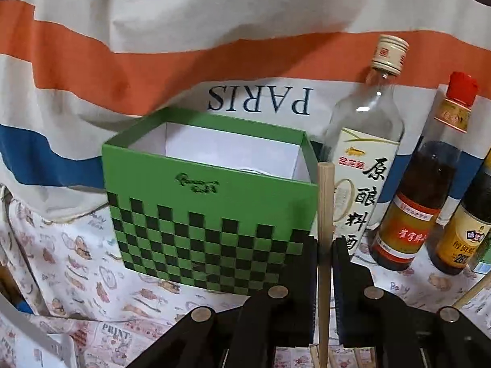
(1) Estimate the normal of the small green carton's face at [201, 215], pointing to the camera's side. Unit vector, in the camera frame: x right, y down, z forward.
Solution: [-0.12, 0.47, -0.87]
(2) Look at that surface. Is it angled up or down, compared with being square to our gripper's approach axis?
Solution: down
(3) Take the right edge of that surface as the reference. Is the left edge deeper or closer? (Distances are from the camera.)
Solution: deeper
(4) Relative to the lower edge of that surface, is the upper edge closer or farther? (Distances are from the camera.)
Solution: closer
